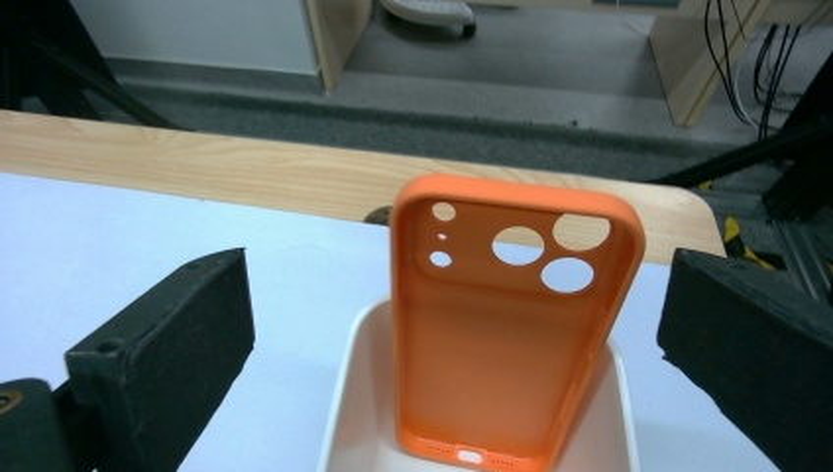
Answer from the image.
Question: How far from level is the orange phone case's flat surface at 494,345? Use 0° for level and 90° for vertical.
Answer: 74°

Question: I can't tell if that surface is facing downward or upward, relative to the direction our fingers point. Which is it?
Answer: down

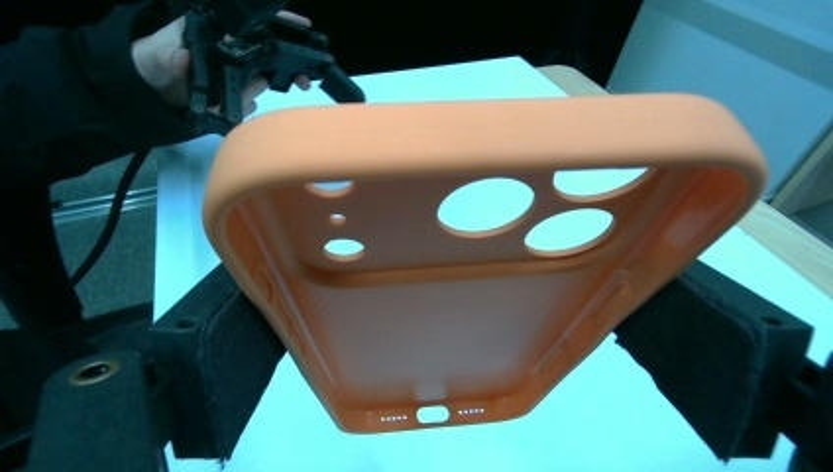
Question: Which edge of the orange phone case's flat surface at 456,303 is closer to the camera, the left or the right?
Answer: left

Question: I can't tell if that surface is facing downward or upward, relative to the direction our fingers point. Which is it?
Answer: down

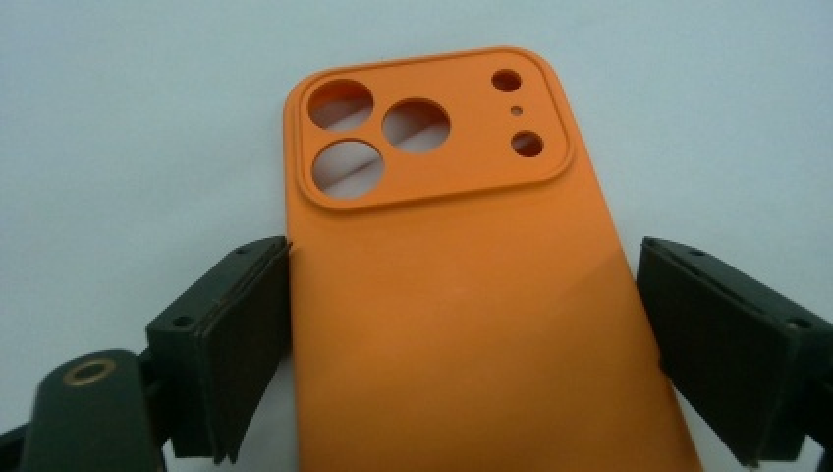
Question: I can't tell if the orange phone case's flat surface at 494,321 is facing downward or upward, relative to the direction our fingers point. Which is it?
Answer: up

